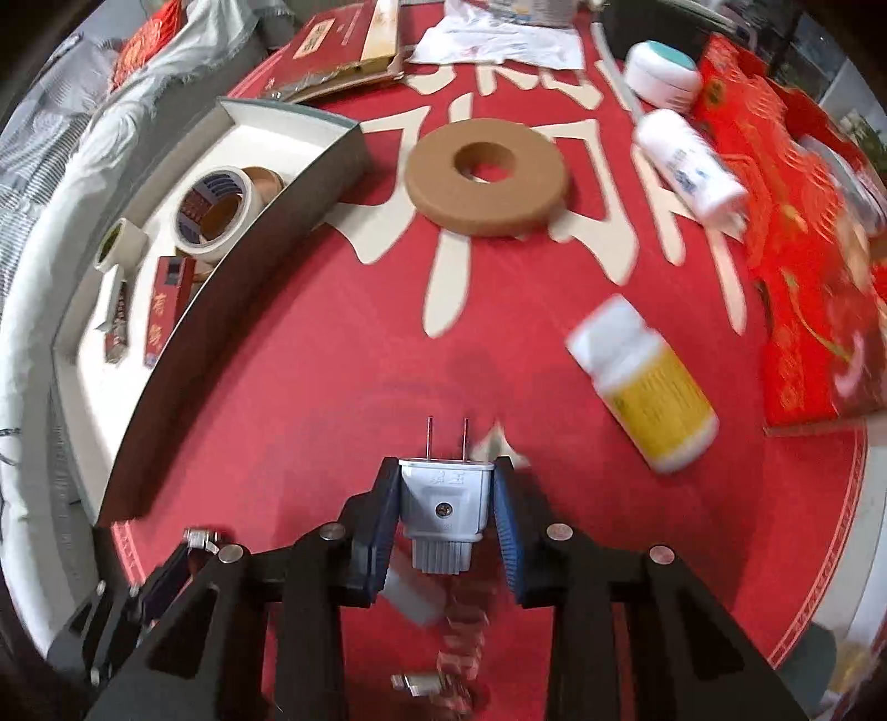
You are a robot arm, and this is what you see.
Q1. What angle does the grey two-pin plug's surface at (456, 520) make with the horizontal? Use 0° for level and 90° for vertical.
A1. 7°.

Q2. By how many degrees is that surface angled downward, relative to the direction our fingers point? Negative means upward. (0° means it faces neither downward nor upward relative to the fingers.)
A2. -19

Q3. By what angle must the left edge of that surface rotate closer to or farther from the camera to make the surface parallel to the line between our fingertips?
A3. Turn it 3° closer to the camera.

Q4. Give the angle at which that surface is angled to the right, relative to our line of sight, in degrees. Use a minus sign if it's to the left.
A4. -1

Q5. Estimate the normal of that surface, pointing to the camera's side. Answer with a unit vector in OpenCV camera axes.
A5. [-0.05, -0.13, -0.99]

